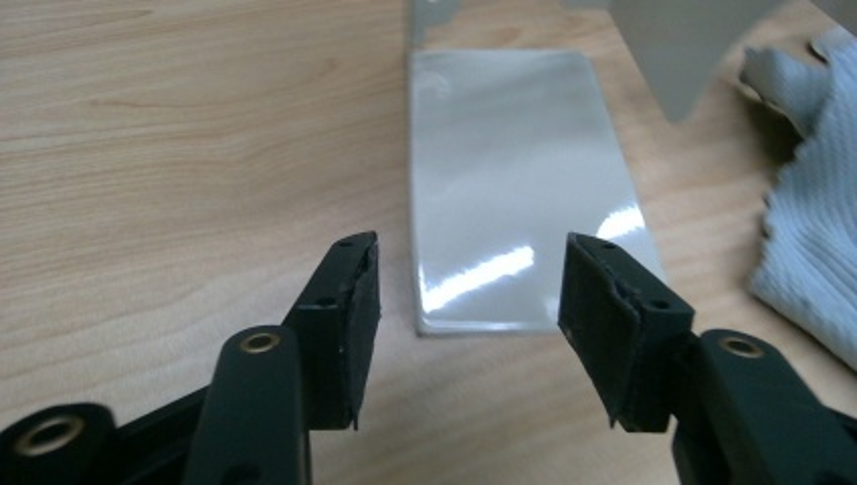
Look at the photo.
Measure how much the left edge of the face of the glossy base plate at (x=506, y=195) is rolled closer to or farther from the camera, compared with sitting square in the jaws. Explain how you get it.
Normal (right, down, forward): [0.06, -0.50, -0.86]
Line between the fingertips: [1.00, 0.01, 0.00]
Result: 3 degrees closer
